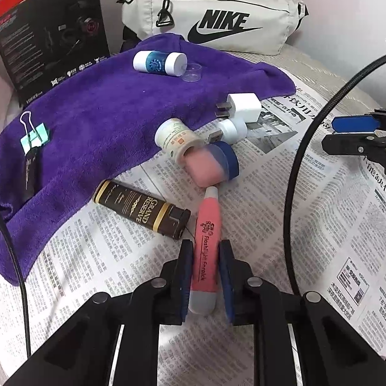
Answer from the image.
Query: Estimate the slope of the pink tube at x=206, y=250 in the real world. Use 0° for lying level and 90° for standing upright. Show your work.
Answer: Ends: upper x=210, y=186; lower x=201, y=314
Axis, lower to upper (right, down, forward): [0.11, -0.83, 0.55]
Up: [-0.05, -0.50, -0.86]
Result: 4°
